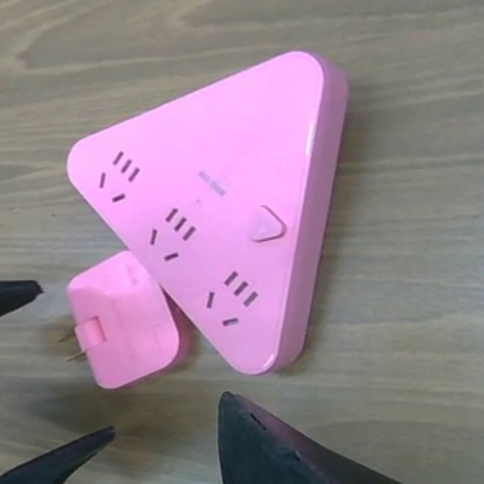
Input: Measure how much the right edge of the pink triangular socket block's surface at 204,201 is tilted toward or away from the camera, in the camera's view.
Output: toward the camera by 29 degrees
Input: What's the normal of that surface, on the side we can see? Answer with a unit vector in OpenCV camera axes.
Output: [-0.44, 0.01, -0.90]
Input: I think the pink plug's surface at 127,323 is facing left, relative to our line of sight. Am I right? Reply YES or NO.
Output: YES
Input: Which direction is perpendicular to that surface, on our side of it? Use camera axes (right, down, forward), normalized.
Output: [-0.33, -0.10, -0.94]
